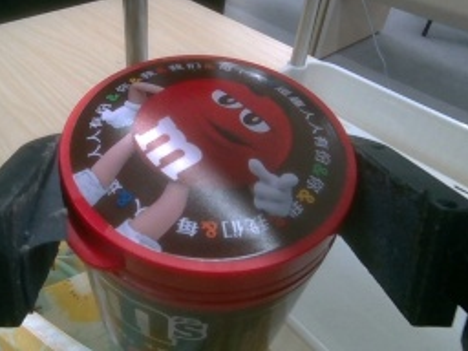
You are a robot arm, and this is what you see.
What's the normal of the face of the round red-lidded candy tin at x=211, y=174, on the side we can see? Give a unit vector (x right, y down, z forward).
(0.17, -0.61, -0.77)
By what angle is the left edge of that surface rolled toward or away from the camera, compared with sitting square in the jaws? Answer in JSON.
{"direction": "toward", "degrees": 2}
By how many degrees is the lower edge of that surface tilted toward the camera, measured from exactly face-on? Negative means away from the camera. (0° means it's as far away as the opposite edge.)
38
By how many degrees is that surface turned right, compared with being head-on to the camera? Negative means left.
9
